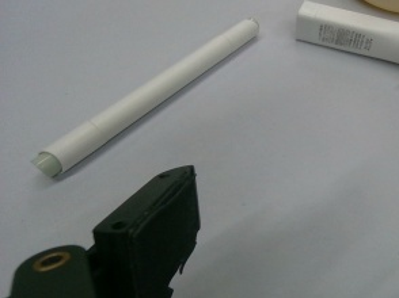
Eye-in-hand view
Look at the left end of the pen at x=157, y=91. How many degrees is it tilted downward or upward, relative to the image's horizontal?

Downward by 34°

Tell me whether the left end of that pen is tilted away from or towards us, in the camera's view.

Towards us

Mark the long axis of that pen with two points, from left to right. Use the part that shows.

x=40, y=170 and x=257, y=24

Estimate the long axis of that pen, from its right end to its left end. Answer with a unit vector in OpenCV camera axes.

[-0.71, 0.64, -0.31]

